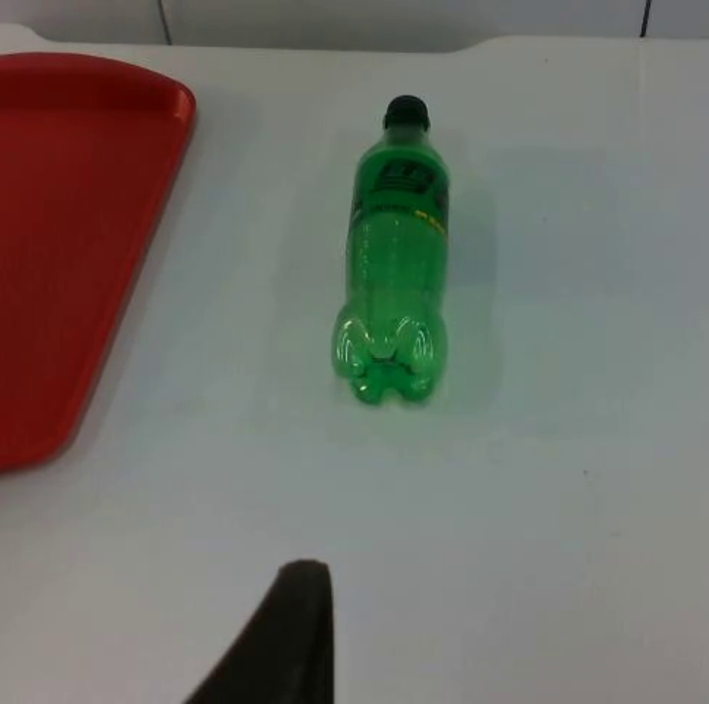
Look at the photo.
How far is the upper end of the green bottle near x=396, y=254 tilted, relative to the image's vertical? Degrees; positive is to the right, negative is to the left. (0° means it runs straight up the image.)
6

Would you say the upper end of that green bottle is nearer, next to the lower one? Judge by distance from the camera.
No.

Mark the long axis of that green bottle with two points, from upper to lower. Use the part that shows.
x=411, y=96 and x=381, y=403

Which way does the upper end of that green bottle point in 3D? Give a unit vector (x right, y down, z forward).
(0.10, -0.81, 0.58)

